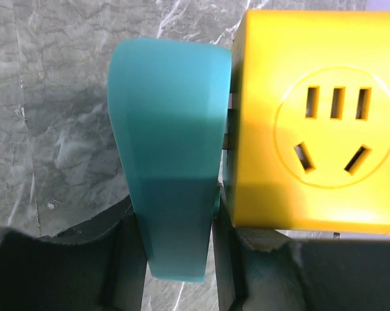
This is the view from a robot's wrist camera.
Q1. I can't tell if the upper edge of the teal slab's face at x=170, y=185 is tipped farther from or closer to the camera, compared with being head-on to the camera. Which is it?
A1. closer

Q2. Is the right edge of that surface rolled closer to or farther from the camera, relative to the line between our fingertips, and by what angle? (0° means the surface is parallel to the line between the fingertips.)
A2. farther by 2 degrees

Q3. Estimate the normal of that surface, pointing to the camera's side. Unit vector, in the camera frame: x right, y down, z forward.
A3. x=0.03, y=0.65, z=-0.76

